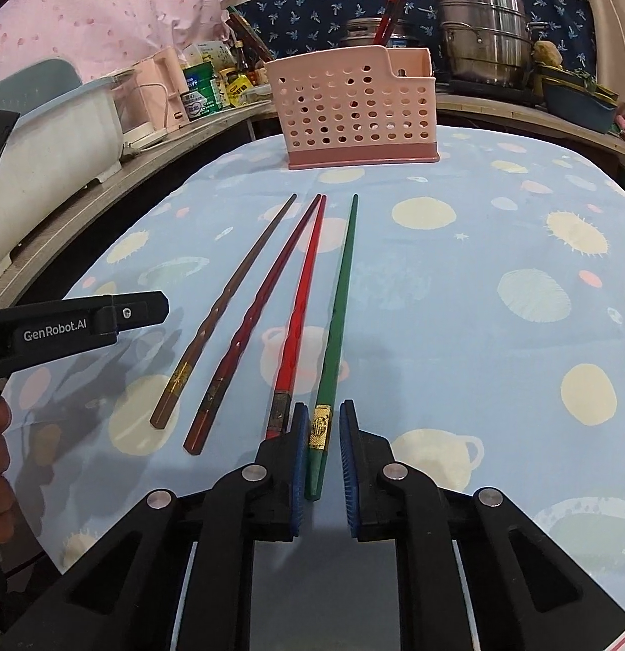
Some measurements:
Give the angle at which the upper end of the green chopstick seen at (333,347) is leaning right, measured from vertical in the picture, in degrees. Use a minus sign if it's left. 9
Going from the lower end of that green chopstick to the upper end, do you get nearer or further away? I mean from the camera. further away
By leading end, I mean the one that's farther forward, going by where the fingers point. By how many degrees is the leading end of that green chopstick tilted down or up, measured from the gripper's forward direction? up by 36 degrees
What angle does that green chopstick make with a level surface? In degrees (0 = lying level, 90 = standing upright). 1 degree
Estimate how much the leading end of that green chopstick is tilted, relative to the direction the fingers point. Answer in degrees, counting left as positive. -10
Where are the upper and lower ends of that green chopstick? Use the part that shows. (356,195) and (309,499)
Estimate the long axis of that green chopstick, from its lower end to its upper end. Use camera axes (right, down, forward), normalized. (0.16, -0.74, 0.65)
